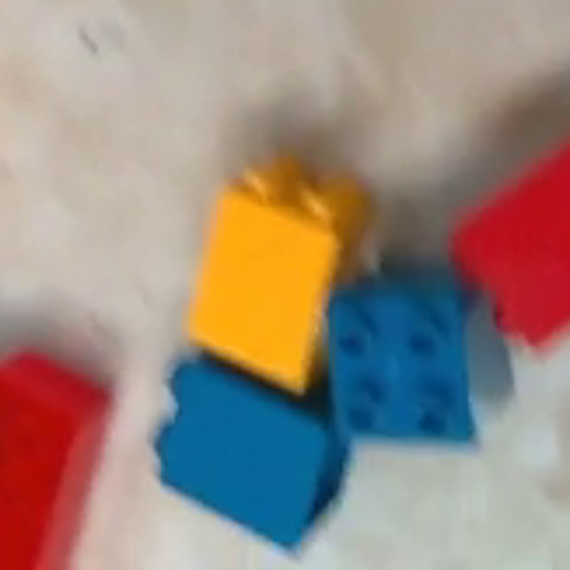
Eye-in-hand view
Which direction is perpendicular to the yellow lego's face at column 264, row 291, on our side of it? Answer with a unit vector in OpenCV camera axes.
x=-0.38, y=0.23, z=-0.90
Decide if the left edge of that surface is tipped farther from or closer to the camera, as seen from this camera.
Farther.
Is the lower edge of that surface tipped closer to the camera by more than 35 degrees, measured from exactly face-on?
No.
